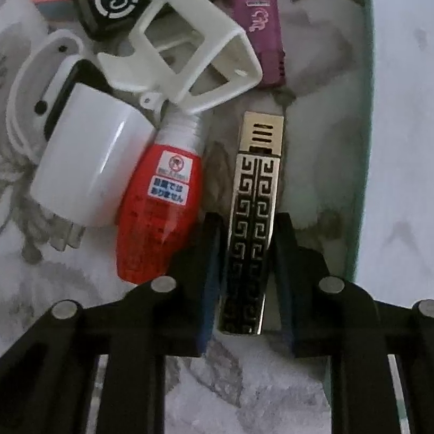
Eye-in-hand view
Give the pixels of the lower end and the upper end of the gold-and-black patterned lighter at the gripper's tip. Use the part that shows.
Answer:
(238, 334) and (264, 113)
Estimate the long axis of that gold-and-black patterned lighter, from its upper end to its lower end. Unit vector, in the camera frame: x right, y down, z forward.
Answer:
[-0.13, 0.99, -0.01]
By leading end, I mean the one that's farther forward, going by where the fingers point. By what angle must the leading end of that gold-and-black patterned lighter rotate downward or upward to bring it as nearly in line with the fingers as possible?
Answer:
turn it 60° down
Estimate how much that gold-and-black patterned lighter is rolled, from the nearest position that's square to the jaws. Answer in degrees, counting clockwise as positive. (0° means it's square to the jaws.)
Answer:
8
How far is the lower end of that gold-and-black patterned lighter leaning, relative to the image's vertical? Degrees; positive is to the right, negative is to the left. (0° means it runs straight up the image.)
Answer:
-7
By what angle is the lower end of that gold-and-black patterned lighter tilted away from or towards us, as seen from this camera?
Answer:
0°
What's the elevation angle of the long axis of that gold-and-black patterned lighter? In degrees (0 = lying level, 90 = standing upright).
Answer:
1°
